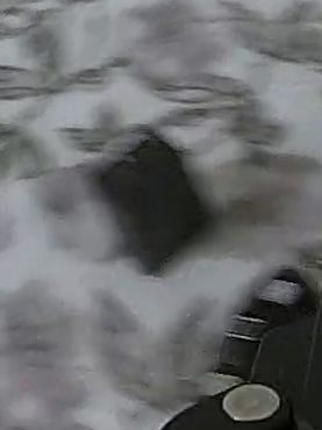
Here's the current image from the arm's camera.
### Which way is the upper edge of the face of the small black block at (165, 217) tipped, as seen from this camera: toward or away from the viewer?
Toward

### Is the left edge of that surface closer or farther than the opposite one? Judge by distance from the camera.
Closer

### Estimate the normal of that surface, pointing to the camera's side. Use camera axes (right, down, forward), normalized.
(0.60, 0.50, -0.63)

